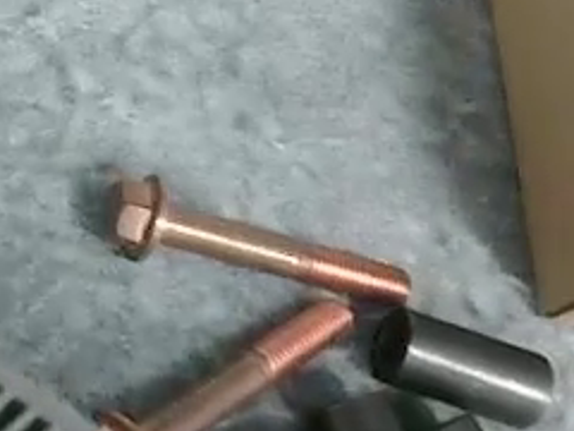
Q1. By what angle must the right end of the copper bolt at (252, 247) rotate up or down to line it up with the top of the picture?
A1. turn it up by 15°

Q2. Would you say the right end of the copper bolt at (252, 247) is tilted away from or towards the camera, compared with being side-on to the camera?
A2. away from the camera

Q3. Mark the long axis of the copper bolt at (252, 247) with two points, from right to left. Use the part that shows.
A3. (409, 290) and (109, 207)

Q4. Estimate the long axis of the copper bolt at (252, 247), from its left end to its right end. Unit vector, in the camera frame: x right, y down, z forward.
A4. x=0.85, y=0.25, z=0.46

